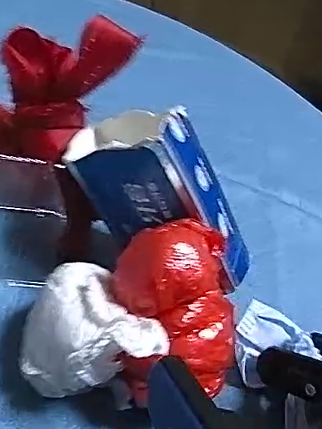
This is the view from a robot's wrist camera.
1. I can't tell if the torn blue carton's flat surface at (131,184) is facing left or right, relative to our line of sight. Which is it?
left
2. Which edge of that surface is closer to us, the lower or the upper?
the upper edge
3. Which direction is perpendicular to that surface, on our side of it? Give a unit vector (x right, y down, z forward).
x=-0.36, y=0.48, z=-0.80
